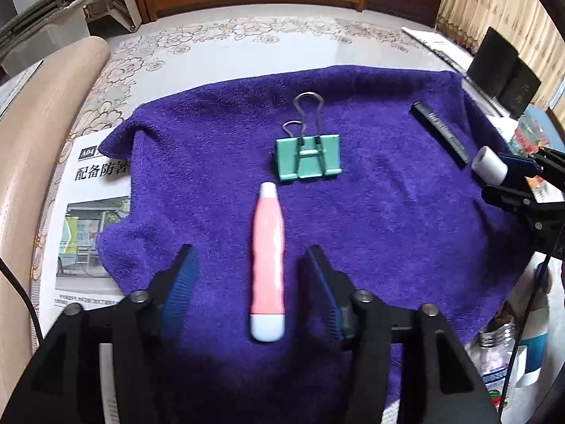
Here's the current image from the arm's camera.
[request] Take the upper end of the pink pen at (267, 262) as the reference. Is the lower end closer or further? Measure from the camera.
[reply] Closer
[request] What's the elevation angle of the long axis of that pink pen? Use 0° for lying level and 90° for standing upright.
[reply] 1 deg
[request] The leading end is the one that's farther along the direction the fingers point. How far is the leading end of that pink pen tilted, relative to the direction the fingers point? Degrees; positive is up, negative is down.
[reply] 45
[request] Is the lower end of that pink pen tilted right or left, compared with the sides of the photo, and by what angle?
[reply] 1 deg left
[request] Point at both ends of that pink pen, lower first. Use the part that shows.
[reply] (266, 342) and (267, 182)
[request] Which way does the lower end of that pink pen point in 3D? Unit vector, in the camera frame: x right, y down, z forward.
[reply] (0.03, 0.91, -0.41)
